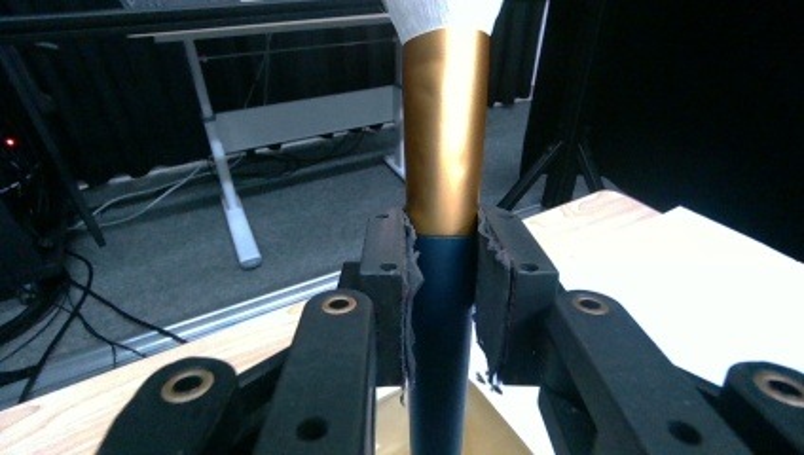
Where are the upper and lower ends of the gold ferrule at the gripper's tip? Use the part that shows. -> (x=445, y=29) and (x=443, y=234)
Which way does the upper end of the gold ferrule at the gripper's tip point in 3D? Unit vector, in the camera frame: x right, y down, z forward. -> (-0.02, -0.97, -0.26)
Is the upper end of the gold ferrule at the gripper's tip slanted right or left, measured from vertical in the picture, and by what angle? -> 1 degree right
